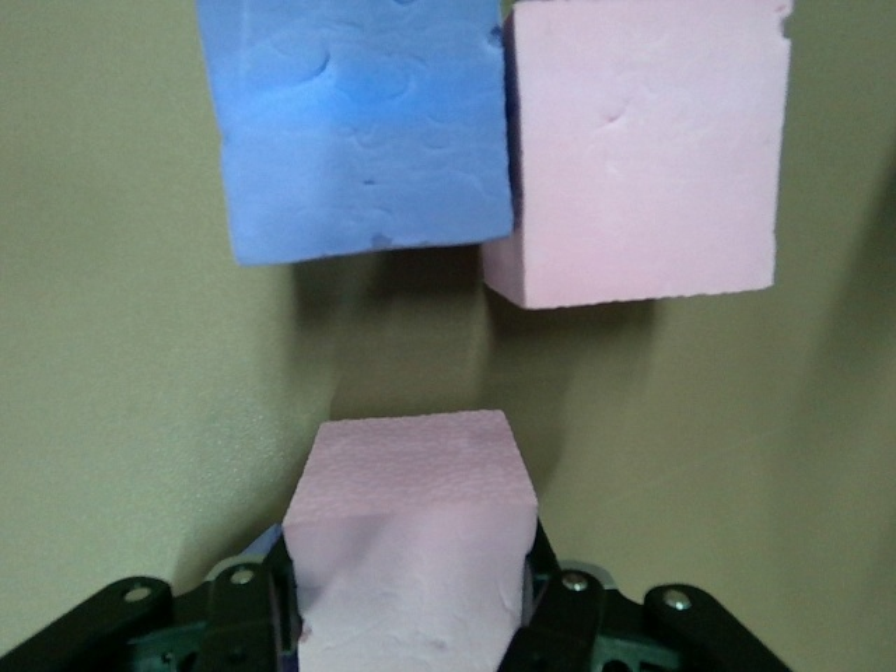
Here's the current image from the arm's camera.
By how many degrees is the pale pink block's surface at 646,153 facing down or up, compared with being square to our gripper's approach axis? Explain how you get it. Normal (right, down, forward): x=0.09, y=0.18, z=-0.98
Fingers: x=0.01, y=-0.08, z=1.00
Result: Down by 6°
